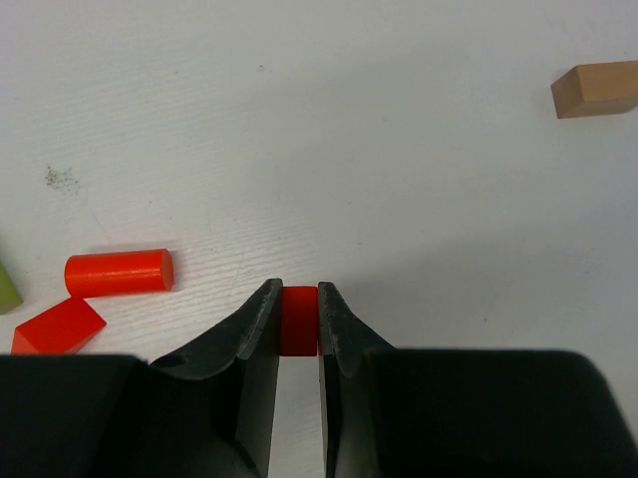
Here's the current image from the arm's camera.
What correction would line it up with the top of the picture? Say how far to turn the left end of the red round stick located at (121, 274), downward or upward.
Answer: turn it upward by 4°
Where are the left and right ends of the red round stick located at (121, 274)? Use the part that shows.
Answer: (65, 278) and (172, 270)
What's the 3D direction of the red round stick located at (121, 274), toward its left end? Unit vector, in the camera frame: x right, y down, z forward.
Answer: (-0.99, 0.07, -0.11)
